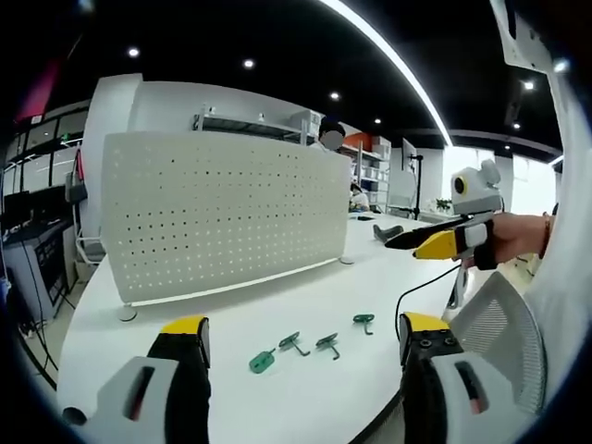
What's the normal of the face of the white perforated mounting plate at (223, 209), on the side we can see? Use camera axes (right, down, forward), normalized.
(0.60, 0.19, -0.77)
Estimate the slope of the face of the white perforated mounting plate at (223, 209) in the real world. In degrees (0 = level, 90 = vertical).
89°
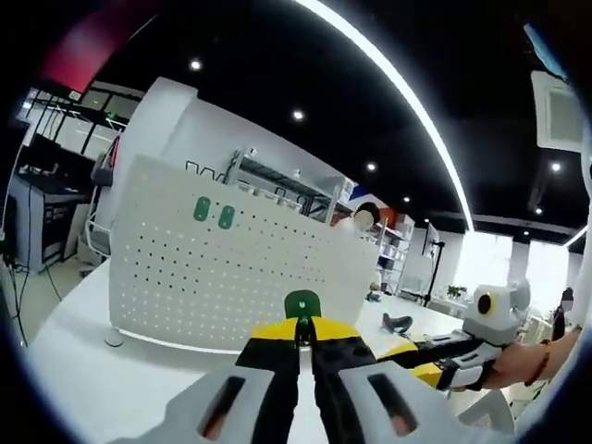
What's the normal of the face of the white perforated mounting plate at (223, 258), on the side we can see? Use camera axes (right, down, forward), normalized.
(0.50, 0.09, -0.86)
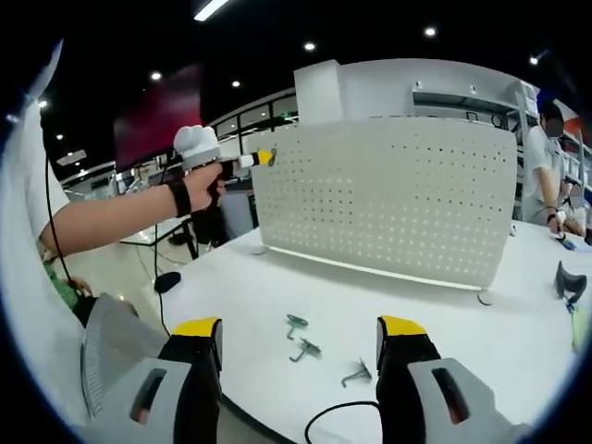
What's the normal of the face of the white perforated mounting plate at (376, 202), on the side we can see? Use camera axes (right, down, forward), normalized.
(-0.57, 0.32, -0.76)
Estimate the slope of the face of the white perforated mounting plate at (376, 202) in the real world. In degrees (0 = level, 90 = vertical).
89°
